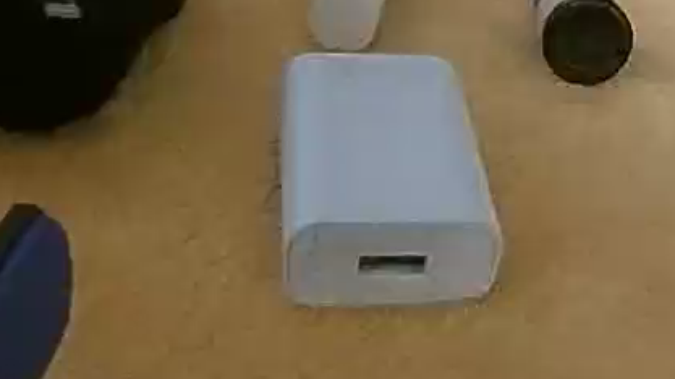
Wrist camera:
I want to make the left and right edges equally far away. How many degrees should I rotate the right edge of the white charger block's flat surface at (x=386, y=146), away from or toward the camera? Turn it toward the camera by 4 deg
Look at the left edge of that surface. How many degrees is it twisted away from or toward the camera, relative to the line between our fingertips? Toward by 3 deg
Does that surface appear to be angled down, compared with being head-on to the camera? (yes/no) No
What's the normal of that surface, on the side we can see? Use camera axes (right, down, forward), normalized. x=0.02, y=-0.73, z=-0.69
